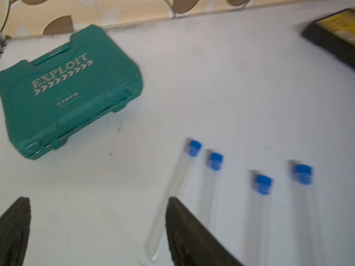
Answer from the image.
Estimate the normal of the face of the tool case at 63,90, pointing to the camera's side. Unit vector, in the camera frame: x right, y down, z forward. (0.19, -0.43, -0.88)
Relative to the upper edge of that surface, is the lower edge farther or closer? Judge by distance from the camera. closer
